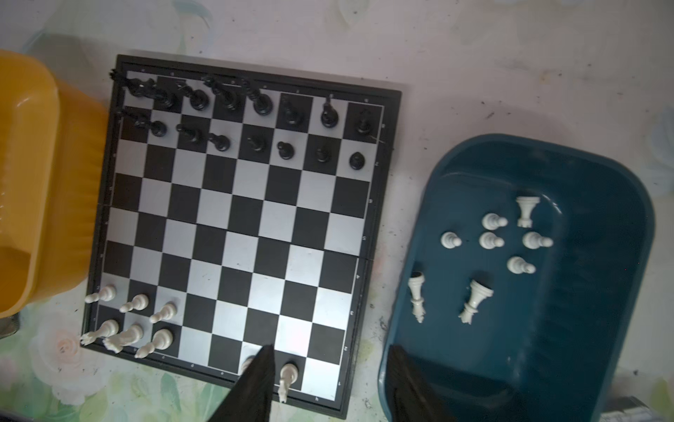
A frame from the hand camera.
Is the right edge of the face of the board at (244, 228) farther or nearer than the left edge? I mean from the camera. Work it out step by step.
Normal (right, down, forward): [-0.08, -0.03, -1.00]
Result: nearer

